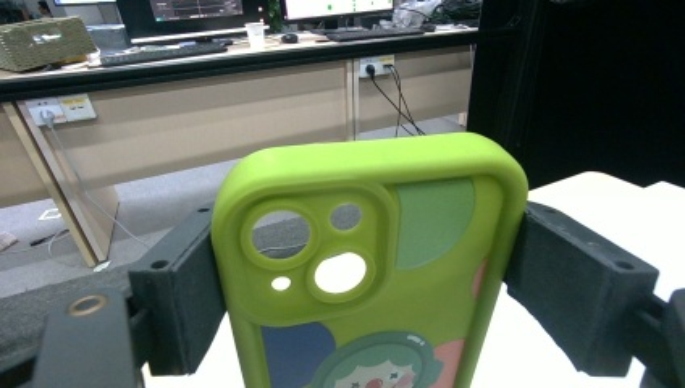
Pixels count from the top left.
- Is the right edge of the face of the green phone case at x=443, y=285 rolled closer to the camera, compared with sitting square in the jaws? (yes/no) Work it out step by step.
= Normal (right, down, forward): (0.18, 0.40, -0.90)
Line between the fingertips: (1.00, 0.01, 0.00)
Result: no
